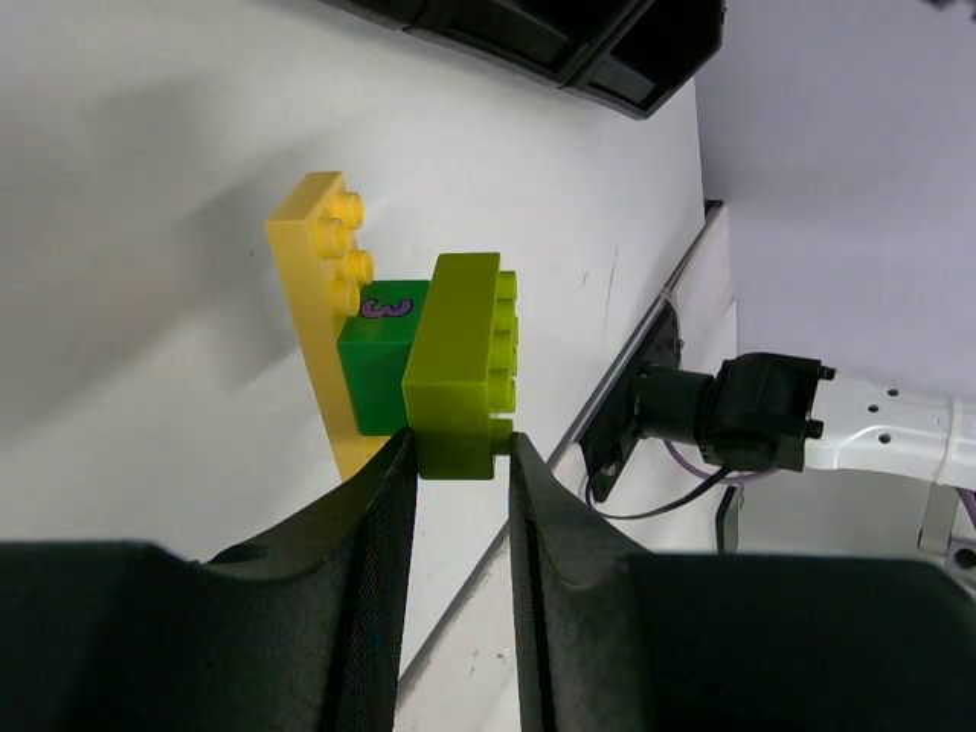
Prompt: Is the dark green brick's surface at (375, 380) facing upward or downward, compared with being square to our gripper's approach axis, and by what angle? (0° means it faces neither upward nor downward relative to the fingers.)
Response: 16° up.

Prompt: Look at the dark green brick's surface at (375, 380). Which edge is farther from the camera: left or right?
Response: Left.

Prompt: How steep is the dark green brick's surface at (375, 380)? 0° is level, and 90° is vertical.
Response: 65°.

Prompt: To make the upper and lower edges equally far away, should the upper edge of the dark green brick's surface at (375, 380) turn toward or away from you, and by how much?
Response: Turn it 37° away from me.

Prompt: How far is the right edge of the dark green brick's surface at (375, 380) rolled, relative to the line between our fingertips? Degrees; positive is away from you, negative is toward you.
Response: -8

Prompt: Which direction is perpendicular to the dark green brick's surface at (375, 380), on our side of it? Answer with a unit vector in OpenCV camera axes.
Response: [-0.15, 0.56, -0.82]

